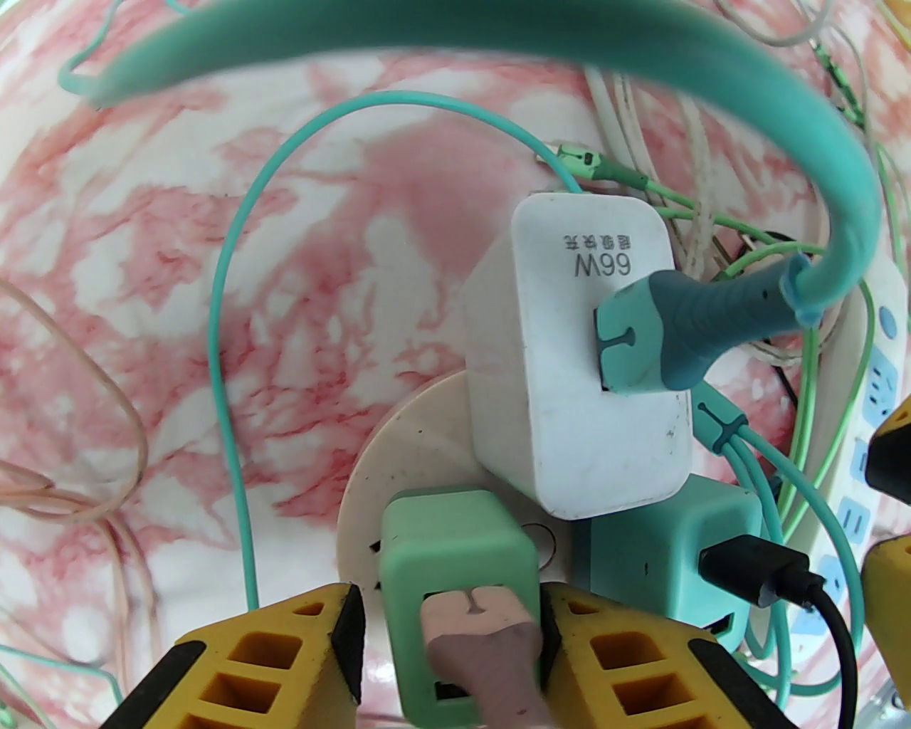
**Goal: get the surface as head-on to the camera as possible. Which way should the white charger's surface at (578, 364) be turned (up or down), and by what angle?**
turn it down by 3 degrees

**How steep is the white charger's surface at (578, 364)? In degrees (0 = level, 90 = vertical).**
1 degree

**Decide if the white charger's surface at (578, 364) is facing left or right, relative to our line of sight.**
right

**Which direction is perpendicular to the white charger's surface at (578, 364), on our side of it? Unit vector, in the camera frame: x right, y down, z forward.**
x=0.11, y=-0.05, z=-0.99

